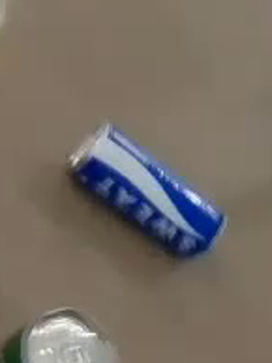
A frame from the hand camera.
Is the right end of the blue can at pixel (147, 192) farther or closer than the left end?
farther
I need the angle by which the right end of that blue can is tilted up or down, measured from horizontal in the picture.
down by 38 deg
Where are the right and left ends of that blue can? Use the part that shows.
(213, 243) and (83, 140)
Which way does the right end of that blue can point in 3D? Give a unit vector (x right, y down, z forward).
(0.74, 0.58, 0.33)
